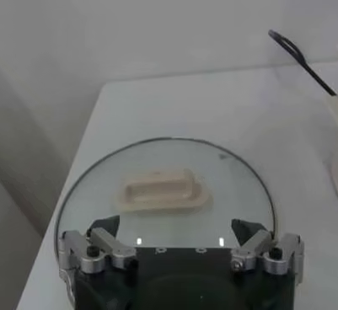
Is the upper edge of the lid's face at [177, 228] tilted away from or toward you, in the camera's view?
Away.
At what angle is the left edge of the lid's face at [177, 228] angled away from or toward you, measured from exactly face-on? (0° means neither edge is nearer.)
4 degrees away.
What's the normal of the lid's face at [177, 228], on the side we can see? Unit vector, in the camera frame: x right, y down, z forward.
[-0.09, -0.71, -0.69]
